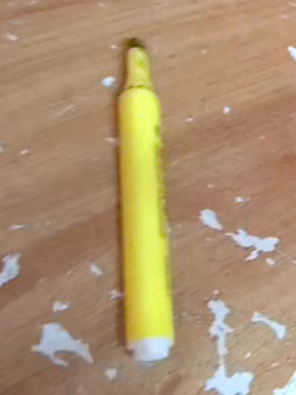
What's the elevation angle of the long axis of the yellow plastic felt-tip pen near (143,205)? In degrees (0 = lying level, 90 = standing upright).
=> 0 degrees
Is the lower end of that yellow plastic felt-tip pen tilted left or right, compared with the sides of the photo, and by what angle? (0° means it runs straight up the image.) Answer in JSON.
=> {"direction": "right", "degrees": 3}
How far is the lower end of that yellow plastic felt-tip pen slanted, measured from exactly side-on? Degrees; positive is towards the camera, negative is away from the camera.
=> 25
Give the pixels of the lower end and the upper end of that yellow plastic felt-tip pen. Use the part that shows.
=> (150,361) and (135,40)
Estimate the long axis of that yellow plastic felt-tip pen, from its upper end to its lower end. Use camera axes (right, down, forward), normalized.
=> x=0.03, y=0.91, z=-0.41
